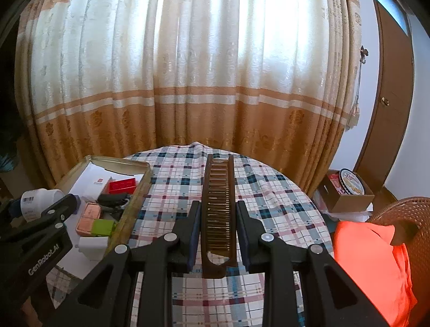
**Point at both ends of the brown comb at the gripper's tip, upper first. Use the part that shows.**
[220, 154] and [217, 279]

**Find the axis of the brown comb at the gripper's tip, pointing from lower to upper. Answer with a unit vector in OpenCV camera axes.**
x=0.03, y=-0.82, z=0.57

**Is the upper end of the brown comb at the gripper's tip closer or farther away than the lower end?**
Farther away

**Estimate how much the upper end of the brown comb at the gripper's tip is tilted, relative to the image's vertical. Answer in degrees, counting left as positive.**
-1

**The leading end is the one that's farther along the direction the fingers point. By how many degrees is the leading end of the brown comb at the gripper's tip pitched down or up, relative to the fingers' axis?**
Up by 40 degrees

